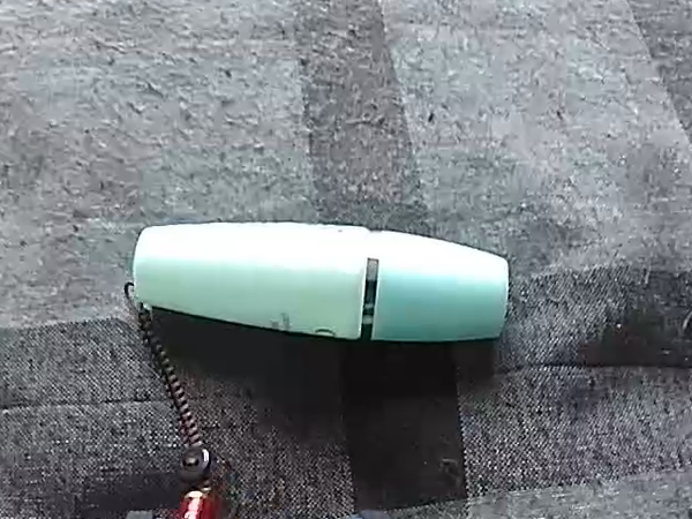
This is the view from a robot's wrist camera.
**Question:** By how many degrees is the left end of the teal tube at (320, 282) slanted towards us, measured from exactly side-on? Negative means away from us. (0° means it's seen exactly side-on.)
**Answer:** -6

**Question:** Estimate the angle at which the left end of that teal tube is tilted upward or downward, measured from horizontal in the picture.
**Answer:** up by 5 degrees

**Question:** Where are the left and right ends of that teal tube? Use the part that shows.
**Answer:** (130, 267) and (509, 301)

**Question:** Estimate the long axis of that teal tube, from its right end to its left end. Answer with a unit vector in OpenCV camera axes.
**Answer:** (-0.99, -0.09, 0.07)

